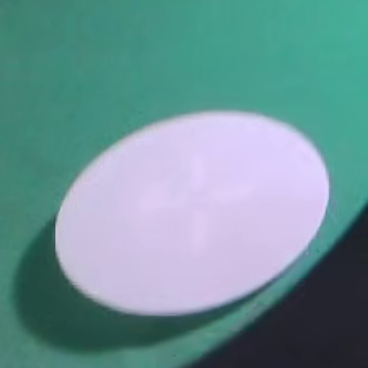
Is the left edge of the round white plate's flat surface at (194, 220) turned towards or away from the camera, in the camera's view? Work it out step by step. Normal (right, down, forward): x=-0.20, y=-0.70, z=-0.68
Result: Away
